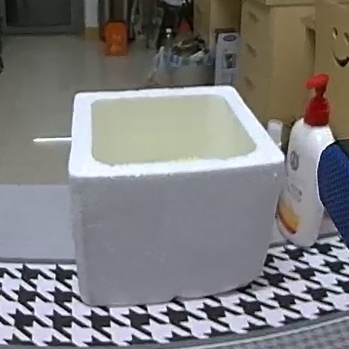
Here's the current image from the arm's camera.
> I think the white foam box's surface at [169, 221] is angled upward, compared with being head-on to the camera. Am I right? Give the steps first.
Normal (right, down, forward): x=0.17, y=0.55, z=-0.81
Result: no
